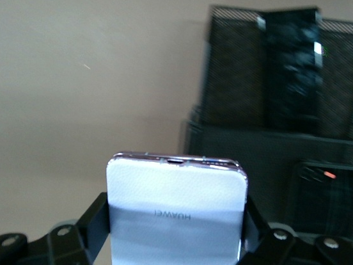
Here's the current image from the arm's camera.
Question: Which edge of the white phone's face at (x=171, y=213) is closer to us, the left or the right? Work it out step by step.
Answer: Normal (right, down, forward): (-0.17, 0.29, -0.94)
Result: The right edge.

